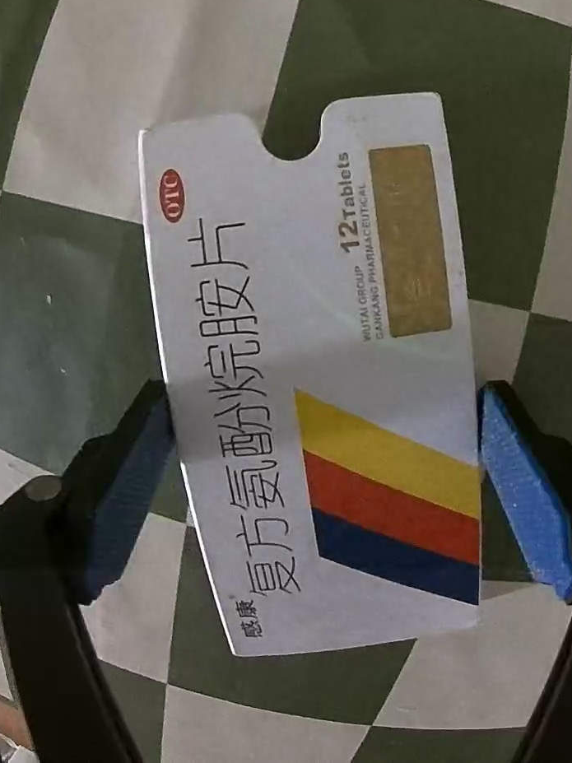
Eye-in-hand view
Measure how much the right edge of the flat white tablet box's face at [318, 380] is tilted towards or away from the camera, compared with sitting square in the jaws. 1° towards the camera
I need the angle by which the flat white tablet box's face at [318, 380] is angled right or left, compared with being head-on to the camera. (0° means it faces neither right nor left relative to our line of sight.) 1° left
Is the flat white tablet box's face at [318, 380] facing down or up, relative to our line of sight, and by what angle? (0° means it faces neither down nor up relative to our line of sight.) 12° down
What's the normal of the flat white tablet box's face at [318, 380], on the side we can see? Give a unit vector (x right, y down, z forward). (-0.07, 0.22, -0.97)
